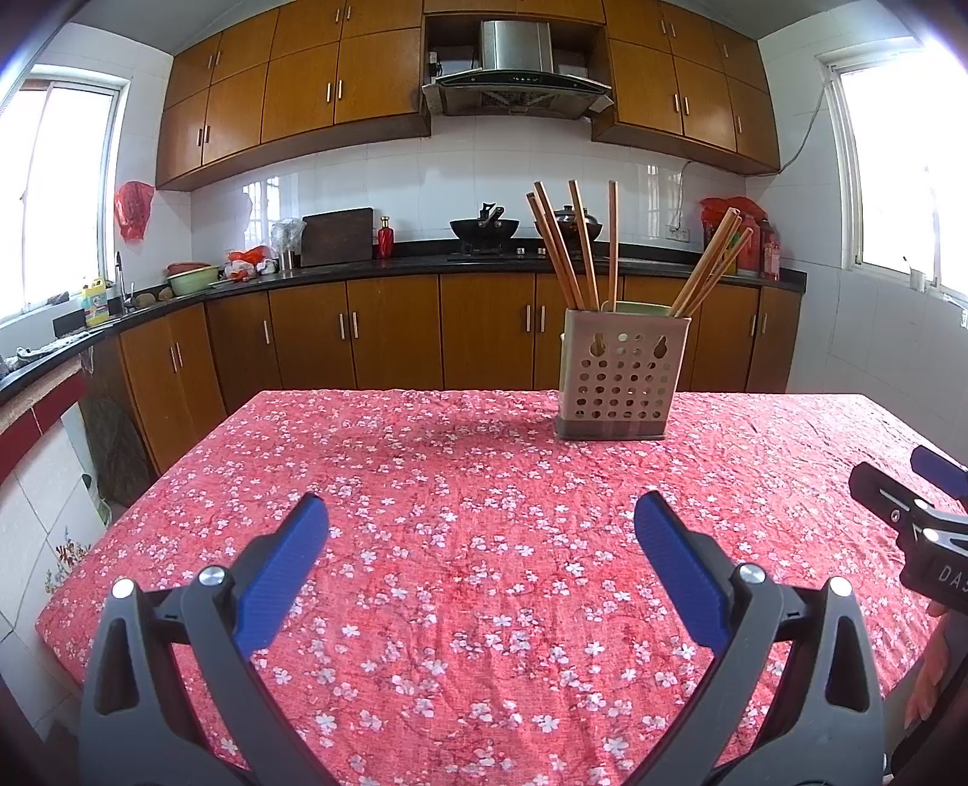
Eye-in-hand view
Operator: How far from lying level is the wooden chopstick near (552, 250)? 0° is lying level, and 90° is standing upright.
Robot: 62 degrees
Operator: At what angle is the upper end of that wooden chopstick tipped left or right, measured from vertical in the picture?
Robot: left by 20 degrees
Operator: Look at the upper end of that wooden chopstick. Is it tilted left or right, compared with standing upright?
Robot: left
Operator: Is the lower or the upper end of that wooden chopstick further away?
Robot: lower
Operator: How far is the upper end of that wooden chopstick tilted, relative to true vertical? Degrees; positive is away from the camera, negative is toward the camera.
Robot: -21
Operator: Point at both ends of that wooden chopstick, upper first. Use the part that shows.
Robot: (529, 192) and (572, 309)
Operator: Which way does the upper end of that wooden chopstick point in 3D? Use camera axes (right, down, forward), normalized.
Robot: (-0.40, -0.71, -0.58)
